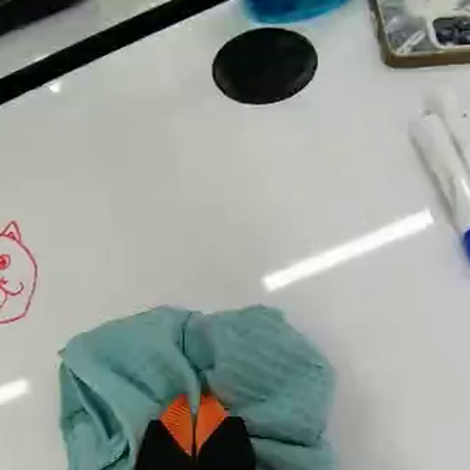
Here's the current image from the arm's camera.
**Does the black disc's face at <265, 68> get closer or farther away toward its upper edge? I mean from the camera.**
farther away

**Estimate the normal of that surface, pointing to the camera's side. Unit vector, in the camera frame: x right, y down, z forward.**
x=-0.03, y=-0.54, z=-0.84

